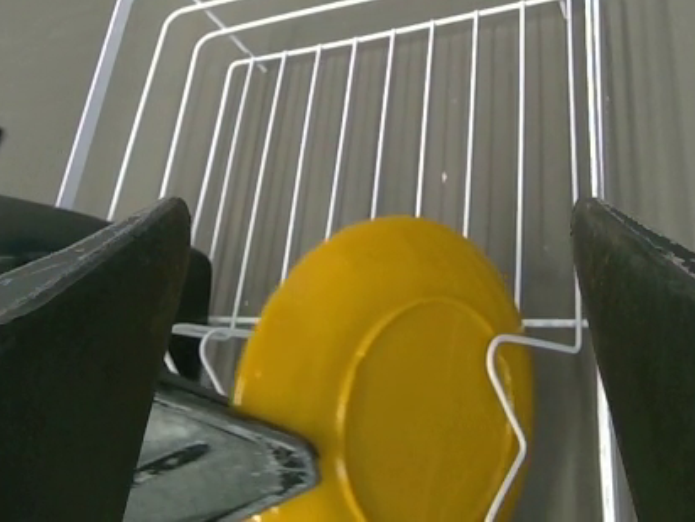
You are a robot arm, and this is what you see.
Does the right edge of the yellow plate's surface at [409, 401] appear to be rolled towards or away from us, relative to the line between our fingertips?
away from us
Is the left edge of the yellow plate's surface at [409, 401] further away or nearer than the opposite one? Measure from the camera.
nearer
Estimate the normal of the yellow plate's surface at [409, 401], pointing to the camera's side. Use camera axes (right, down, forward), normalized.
[0.53, -0.01, -0.85]
